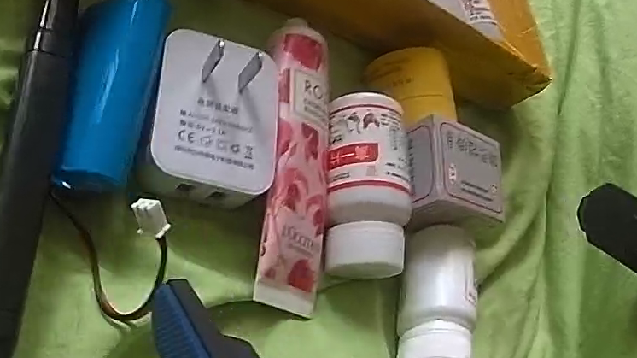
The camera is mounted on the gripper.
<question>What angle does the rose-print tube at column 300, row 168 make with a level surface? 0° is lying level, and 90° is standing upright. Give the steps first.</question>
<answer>Ends: lower column 282, row 315; upper column 302, row 20
Axis, upper to lower (right, down, forward): (-0.06, 0.97, -0.25)
Up: (0.63, -0.31, -0.71)
Result: 9°</answer>
